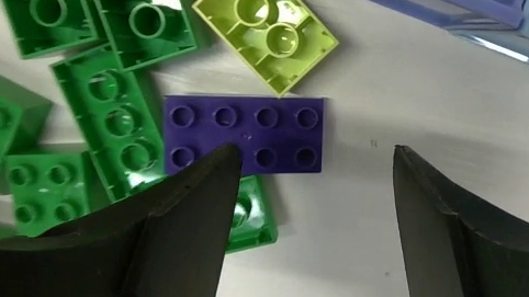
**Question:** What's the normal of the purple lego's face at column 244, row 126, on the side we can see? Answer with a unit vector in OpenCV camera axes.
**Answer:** x=-0.01, y=0.19, z=-0.98

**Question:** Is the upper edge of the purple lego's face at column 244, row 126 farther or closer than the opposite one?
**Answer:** closer

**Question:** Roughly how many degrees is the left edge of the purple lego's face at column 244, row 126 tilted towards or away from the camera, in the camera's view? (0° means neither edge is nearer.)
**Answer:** away by 3 degrees

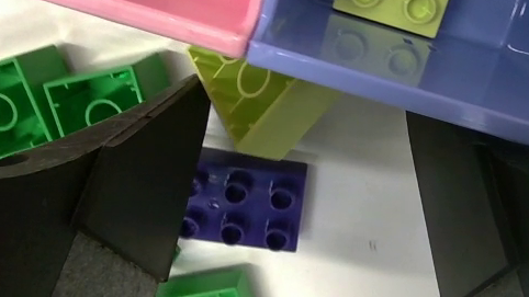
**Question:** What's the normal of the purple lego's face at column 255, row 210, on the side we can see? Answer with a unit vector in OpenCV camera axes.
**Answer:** x=-0.17, y=0.35, z=-0.92

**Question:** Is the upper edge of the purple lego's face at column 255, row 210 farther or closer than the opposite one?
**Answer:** closer

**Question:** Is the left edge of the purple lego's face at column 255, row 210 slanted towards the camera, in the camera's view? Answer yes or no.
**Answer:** no

